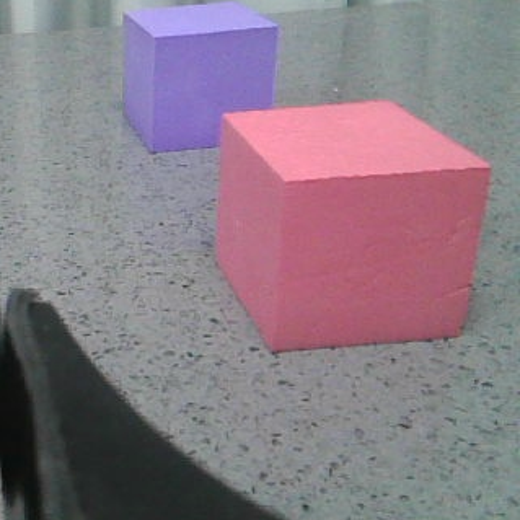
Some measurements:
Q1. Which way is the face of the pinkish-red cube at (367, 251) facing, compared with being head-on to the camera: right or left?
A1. right

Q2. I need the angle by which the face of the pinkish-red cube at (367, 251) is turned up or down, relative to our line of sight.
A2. down by 31 degrees

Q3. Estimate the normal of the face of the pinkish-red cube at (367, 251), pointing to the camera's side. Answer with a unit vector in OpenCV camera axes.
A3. [0.30, 0.48, -0.82]

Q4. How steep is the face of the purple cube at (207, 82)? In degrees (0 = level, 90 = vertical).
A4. 89 degrees

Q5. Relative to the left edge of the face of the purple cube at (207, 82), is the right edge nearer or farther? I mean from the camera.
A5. farther

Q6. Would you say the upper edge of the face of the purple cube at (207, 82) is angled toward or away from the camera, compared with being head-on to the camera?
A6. toward

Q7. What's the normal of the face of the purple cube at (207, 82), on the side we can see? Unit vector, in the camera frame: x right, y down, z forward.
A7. [0.35, 0.50, -0.79]

